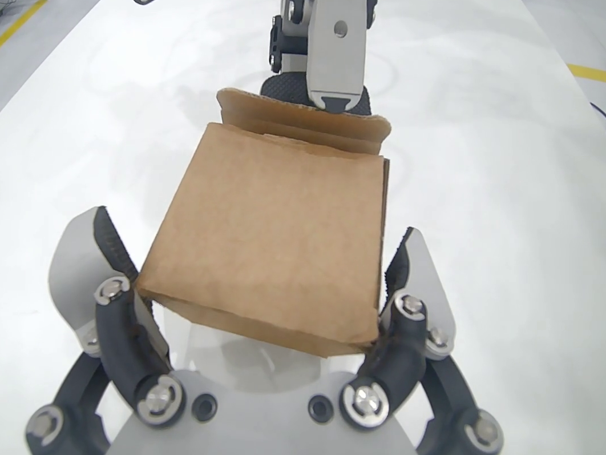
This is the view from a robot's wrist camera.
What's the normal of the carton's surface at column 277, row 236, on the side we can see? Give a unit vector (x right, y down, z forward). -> [0.12, -0.48, -0.87]
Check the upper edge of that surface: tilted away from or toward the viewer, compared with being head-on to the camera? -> away from the viewer
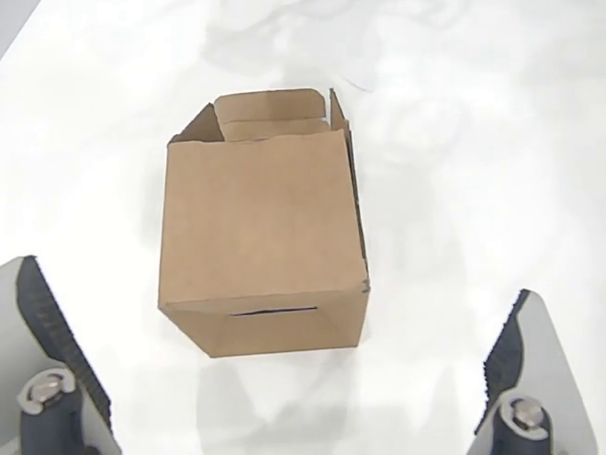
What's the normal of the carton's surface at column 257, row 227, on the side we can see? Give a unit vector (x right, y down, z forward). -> [-0.05, -0.51, -0.86]
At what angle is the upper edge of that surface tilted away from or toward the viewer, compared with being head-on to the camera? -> away from the viewer by 31°
